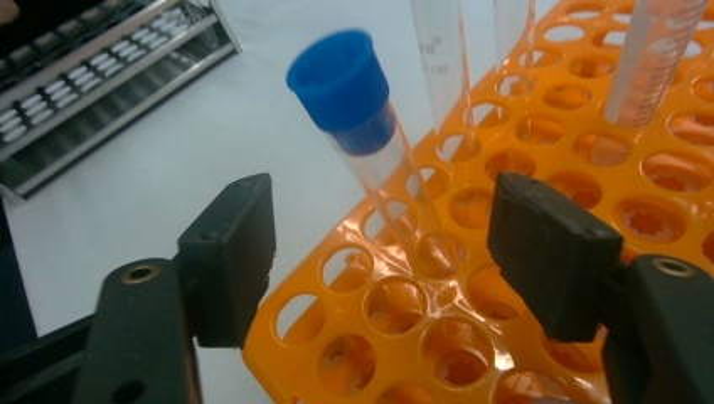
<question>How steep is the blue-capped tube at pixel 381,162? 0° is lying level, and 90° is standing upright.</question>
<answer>81°</answer>
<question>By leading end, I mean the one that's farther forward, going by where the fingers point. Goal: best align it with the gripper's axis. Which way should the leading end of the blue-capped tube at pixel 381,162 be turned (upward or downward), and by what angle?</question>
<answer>Turn it 49° up</answer>
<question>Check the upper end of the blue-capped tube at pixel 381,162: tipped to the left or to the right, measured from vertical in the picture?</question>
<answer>Left</answer>
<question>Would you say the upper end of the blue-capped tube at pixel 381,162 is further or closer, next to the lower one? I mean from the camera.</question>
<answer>Closer</answer>
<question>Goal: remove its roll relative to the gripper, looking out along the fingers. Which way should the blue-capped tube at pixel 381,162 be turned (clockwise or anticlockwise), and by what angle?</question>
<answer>Turn it 26° clockwise</answer>
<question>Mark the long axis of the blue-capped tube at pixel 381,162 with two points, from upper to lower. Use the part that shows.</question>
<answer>319,40 and 440,279</answer>
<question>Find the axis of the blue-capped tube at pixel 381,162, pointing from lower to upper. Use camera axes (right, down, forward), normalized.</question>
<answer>[-0.34, -0.48, -0.81]</answer>
